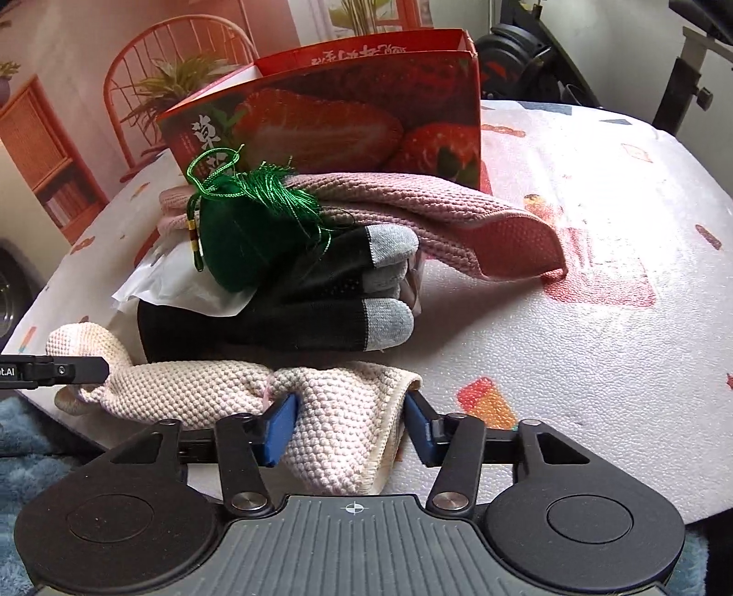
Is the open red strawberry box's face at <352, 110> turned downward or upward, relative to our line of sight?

Downward.

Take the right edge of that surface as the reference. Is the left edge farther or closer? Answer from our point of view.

Farther.

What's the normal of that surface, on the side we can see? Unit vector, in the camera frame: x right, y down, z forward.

(-0.24, 0.76, -0.61)

